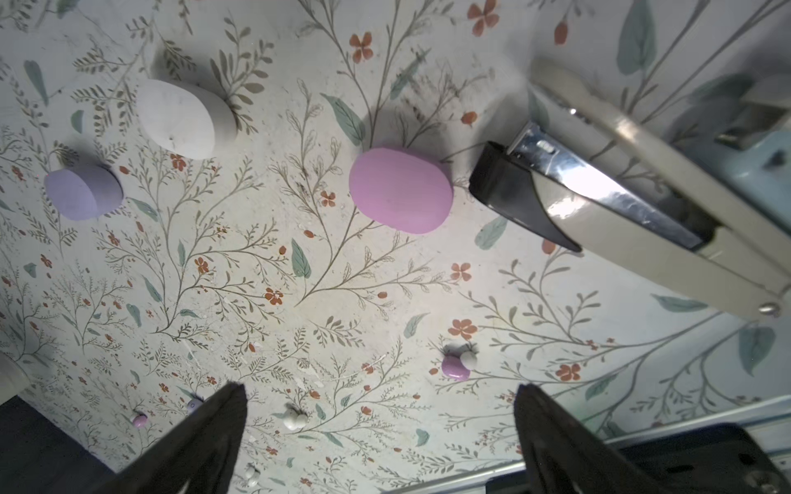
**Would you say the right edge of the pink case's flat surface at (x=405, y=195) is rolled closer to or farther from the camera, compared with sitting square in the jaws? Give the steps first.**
Normal (right, down, forward): [-0.22, 0.43, -0.87]
Line between the fingertips: [1.00, 0.01, 0.04]
Result: Closer.

